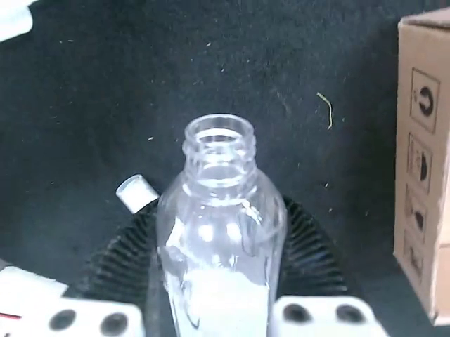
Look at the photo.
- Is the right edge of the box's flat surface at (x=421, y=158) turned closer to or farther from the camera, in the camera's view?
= Closer.
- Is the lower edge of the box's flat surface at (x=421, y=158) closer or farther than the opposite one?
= Farther.
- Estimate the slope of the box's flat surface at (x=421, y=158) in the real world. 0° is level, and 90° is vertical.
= 89 degrees.
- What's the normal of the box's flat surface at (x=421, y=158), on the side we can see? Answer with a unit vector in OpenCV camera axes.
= (-0.98, 0.16, 0.15)
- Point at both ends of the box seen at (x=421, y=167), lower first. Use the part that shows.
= (x=418, y=321) and (x=421, y=13)
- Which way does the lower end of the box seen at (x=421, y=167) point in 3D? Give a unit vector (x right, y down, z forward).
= (0.21, 0.90, 0.38)
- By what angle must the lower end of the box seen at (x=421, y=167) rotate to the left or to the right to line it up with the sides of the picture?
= Turn it 1 degree right.
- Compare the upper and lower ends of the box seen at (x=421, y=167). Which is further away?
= Lower.
